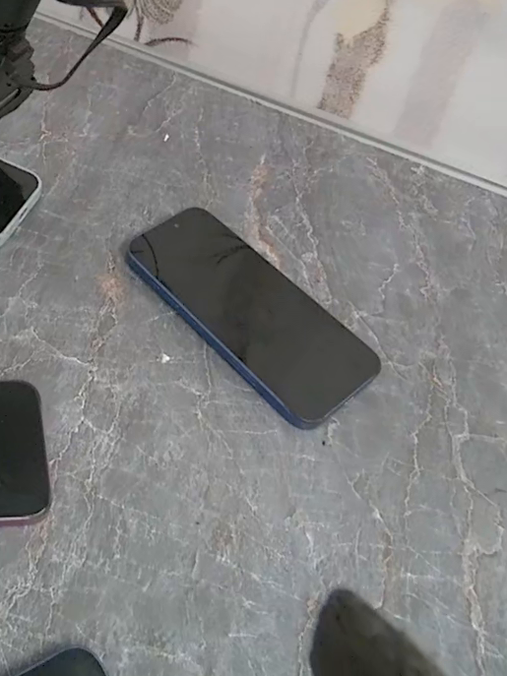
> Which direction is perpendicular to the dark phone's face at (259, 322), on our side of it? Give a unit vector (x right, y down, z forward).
[0.29, -0.60, -0.74]
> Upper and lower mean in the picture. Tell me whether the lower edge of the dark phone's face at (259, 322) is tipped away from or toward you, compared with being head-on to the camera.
toward me
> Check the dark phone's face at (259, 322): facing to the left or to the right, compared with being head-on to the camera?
to the right
